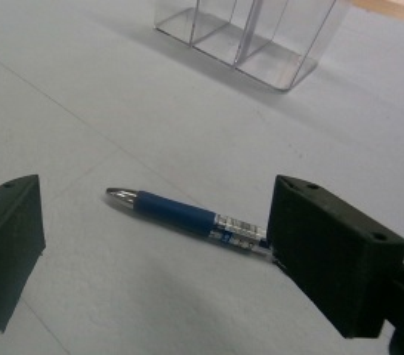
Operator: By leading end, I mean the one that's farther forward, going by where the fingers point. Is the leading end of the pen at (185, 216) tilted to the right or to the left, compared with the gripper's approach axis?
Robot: left
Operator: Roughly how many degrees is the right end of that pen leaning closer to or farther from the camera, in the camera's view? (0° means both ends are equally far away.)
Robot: 0°
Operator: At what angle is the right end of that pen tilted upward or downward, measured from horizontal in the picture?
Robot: 18° down
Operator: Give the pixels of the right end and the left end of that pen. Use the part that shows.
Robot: (273, 244) and (106, 191)
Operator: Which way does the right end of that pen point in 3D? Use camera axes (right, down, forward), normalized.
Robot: [0.96, 0.29, 0.01]
